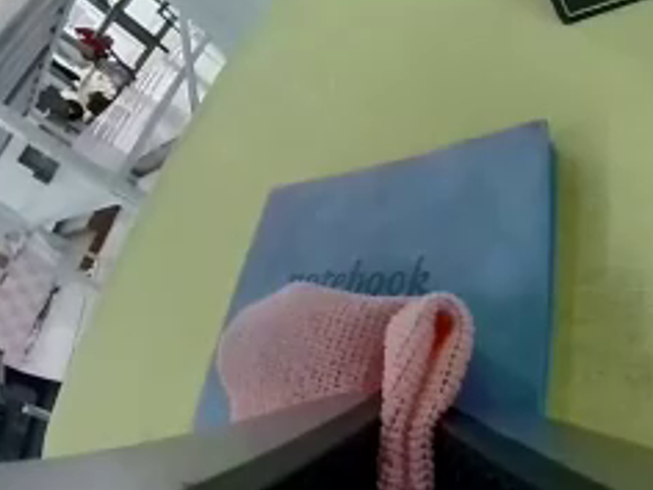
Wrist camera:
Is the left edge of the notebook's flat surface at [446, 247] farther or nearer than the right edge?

farther

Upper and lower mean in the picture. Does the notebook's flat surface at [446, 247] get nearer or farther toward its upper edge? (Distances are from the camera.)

farther

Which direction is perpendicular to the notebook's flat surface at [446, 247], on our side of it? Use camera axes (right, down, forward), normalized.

x=-0.72, y=-0.37, z=-0.59

